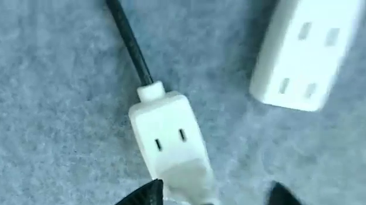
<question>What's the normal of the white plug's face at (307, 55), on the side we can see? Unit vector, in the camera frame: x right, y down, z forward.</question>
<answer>(0.03, 0.26, -0.97)</answer>
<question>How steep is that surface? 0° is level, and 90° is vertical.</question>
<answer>1 degree</answer>
